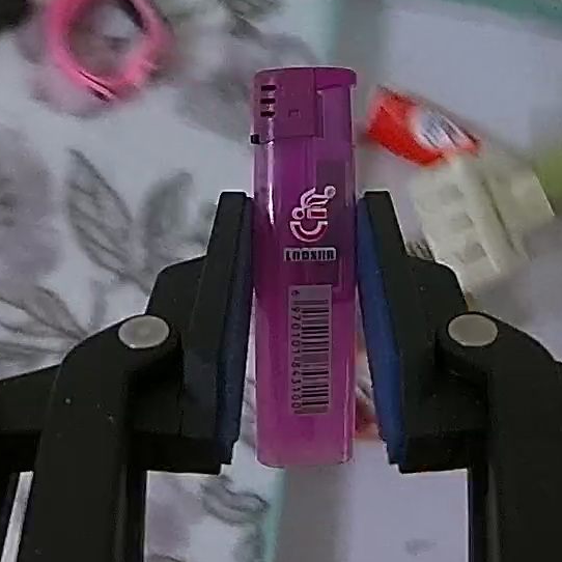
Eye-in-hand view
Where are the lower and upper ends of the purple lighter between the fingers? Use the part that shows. (303, 466) and (304, 67)
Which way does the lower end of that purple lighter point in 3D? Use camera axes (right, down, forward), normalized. x=0.00, y=0.98, z=0.18
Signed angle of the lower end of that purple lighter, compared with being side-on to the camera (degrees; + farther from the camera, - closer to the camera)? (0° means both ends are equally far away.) 10
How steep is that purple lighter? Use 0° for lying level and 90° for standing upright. 19 degrees
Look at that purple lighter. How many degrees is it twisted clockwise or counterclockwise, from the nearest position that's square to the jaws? 0 degrees
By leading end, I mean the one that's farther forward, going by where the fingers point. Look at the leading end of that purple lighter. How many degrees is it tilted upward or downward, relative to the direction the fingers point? Upward by 64 degrees
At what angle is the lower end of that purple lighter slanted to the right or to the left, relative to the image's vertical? 0 degrees
